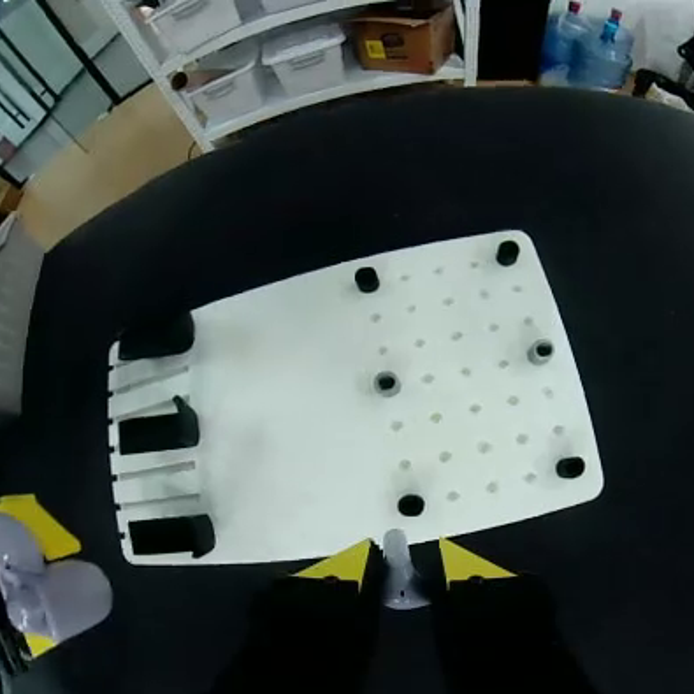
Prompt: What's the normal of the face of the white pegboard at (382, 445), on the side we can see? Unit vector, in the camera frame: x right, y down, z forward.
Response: (-0.22, -0.32, -0.92)

